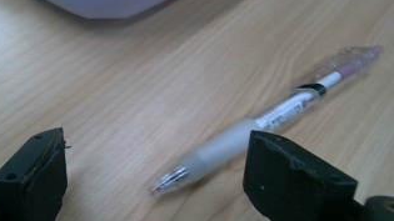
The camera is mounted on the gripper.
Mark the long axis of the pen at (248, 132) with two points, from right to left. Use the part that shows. (382, 48) and (151, 193)
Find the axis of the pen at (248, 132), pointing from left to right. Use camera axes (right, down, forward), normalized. (0.73, -0.40, 0.55)
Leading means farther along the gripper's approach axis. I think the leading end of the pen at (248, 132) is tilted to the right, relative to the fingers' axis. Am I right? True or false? True
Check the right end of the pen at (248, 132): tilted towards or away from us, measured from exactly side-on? Away
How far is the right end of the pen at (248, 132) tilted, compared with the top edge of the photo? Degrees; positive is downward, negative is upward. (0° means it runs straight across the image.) -32
